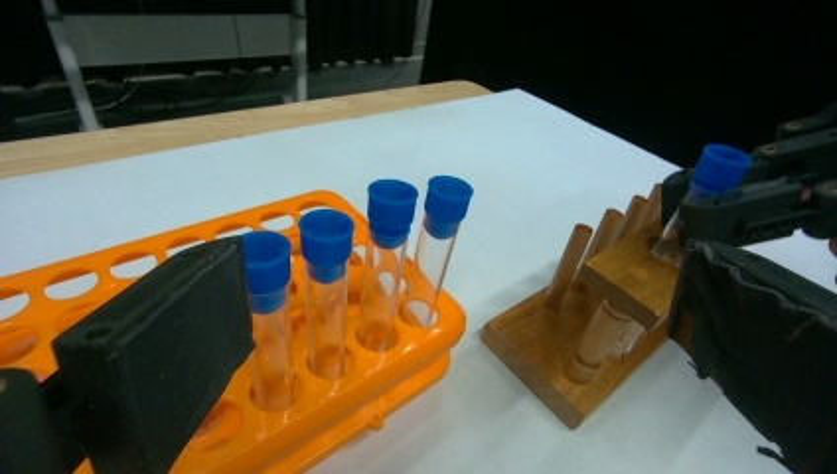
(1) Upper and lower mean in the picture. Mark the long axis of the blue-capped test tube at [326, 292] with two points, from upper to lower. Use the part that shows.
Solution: [326, 210] and [326, 379]
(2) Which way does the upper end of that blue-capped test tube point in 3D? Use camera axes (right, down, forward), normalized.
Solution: x=0.13, y=-0.80, z=-0.58
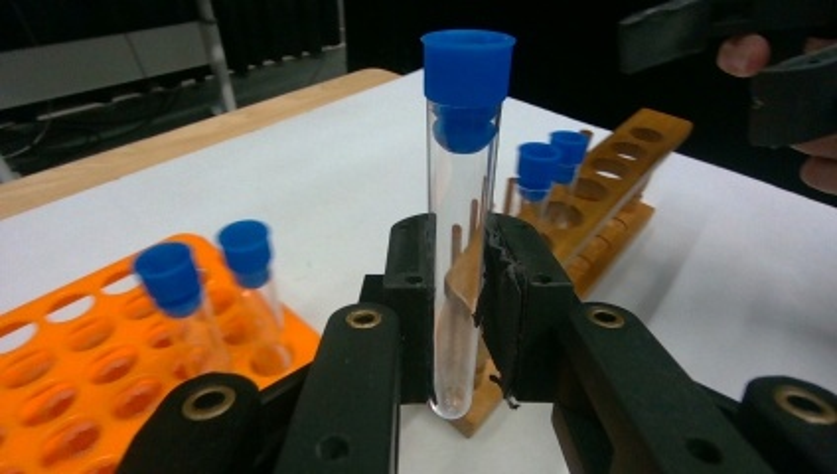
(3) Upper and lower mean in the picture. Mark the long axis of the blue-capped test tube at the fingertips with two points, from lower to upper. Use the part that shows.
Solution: [454, 418] and [464, 30]
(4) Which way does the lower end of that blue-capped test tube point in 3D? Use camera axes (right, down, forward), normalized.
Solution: x=0.03, y=0.83, z=0.56
